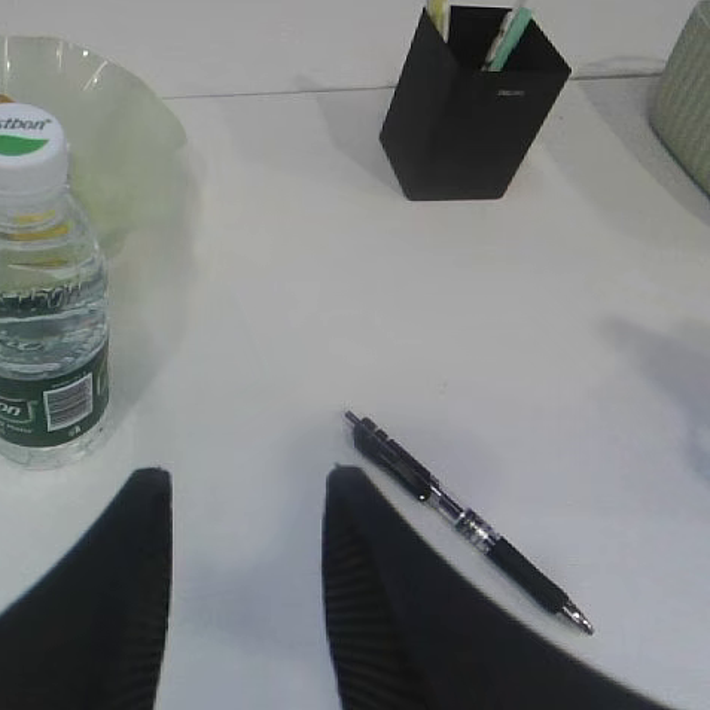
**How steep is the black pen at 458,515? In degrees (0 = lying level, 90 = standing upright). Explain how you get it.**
Ends: right 592,632; left 343,415
Axis, left to right (right, down, forward): x=0.75, y=0.63, z=-0.23
Up: x=0.25, y=-0.59, z=-0.77
Result: 0 degrees.

